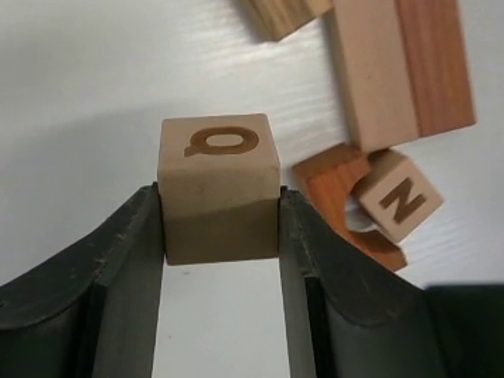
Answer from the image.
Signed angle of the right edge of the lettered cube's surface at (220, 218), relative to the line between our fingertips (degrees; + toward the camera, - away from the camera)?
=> -3
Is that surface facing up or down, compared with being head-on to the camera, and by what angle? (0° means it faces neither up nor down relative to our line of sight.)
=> Down by 35°
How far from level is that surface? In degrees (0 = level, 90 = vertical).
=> 18°
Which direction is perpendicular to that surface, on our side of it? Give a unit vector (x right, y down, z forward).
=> [0.07, 0.52, -0.85]
